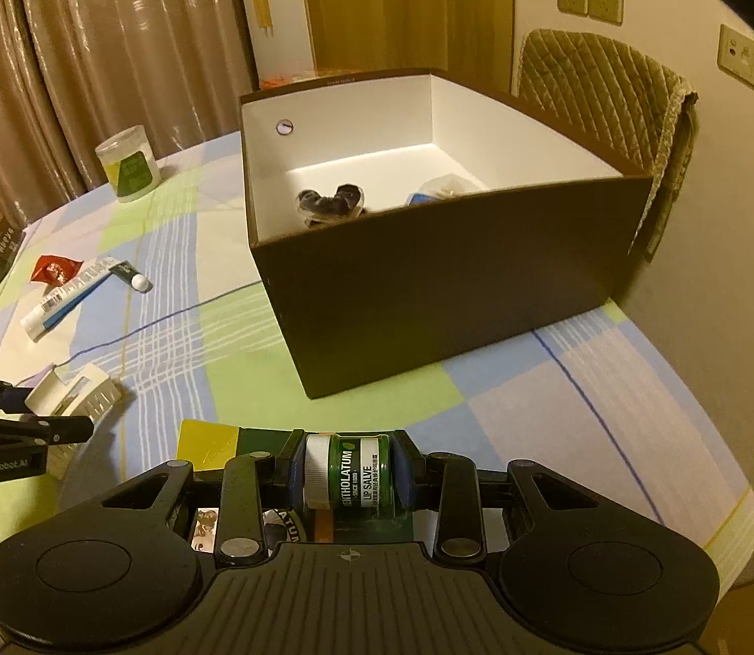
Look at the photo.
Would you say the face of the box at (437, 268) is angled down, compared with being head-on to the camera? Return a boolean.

True

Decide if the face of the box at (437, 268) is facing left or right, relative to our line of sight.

Right

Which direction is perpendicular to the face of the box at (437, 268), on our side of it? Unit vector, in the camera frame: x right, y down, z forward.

x=0.32, y=0.70, z=-0.64

